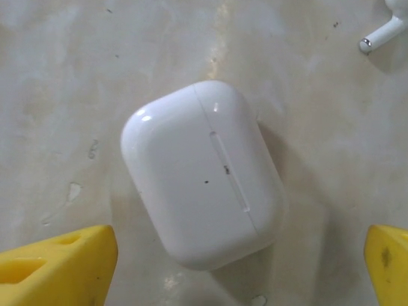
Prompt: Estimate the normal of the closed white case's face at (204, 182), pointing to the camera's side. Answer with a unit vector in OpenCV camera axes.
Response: [-0.03, 0.11, -0.99]

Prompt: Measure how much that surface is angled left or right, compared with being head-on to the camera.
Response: Left by 1 degree

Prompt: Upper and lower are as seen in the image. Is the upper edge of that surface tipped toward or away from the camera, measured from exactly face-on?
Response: Toward the camera

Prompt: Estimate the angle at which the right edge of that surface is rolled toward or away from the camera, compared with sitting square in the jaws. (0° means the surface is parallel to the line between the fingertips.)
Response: Away from the camera by 5 degrees

